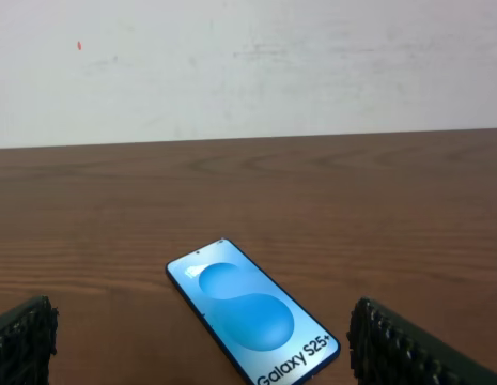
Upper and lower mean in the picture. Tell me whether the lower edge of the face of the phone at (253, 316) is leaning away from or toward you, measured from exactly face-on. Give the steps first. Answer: Normal (right, down, forward): x=0.01, y=-0.84, z=-0.54
Result: Toward
